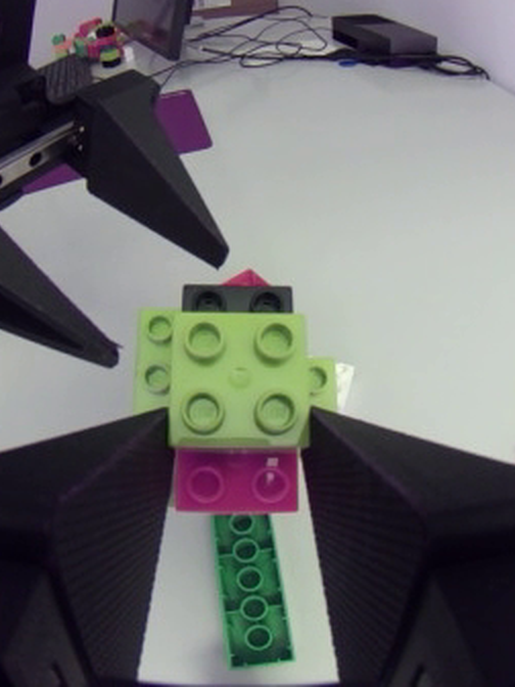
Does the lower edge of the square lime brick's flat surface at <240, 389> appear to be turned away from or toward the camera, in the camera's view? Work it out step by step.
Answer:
Normal (right, down, forward): x=0.00, y=-0.32, z=-0.95
Result: Toward
